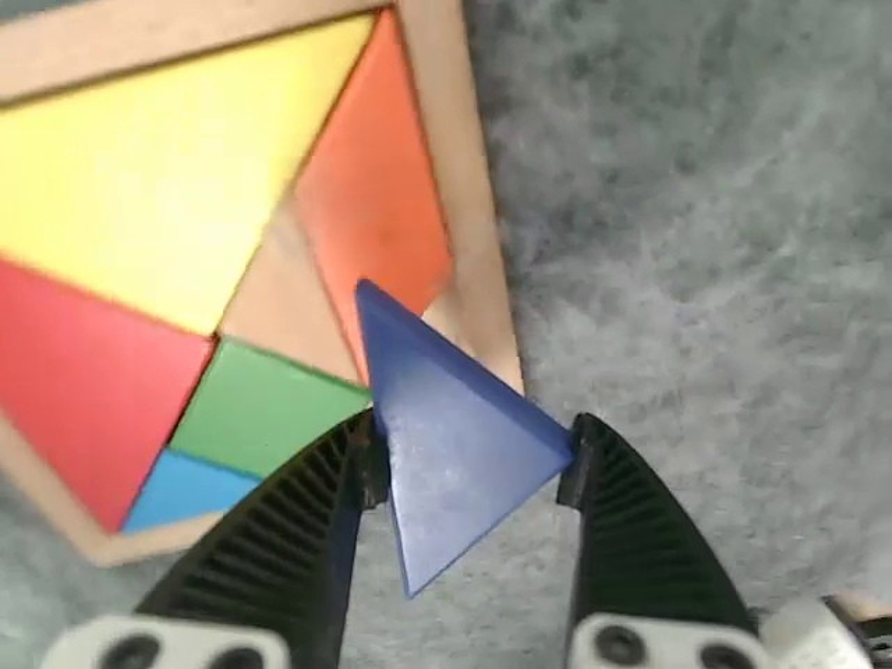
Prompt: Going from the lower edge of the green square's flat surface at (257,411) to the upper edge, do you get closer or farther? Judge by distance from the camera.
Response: Closer

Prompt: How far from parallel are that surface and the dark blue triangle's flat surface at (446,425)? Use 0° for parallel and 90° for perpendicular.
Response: 18 degrees

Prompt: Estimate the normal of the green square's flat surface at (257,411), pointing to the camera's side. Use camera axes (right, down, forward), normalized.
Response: x=0.08, y=0.57, z=-0.82

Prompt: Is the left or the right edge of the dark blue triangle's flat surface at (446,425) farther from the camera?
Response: Left

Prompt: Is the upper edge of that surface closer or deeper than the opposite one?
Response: Closer

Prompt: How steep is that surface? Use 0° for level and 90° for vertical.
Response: 20 degrees

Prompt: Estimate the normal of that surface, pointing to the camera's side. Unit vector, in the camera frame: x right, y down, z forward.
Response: x=-0.21, y=0.45, z=-0.87

